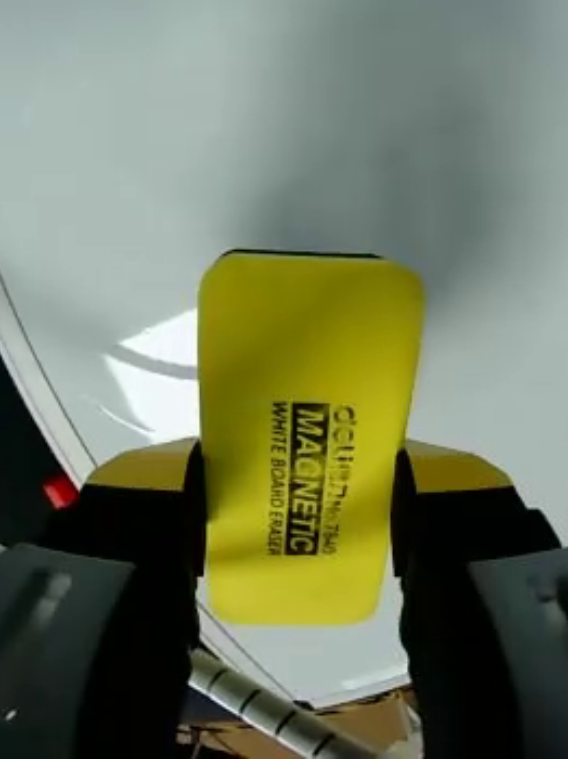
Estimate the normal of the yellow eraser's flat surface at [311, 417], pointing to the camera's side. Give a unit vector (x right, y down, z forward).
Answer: x=-0.02, y=0.29, z=-0.96
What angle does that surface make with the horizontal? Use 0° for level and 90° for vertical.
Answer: 5°.
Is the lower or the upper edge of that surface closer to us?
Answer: Upper.
